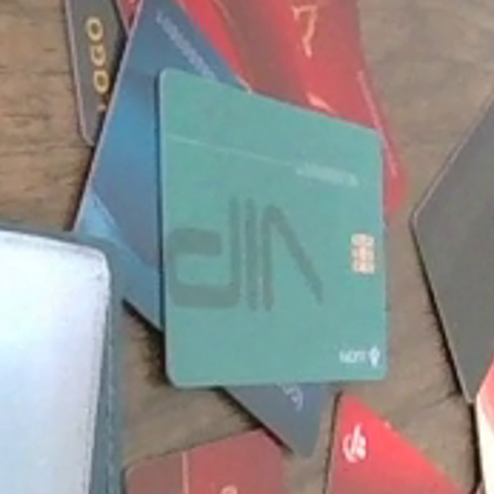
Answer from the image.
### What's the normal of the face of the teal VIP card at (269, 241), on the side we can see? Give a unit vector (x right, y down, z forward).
(0.87, -0.09, -0.48)

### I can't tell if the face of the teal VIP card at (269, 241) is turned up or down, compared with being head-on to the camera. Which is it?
Up

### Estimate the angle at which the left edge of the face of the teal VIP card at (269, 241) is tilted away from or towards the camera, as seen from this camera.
Towards by 62 degrees

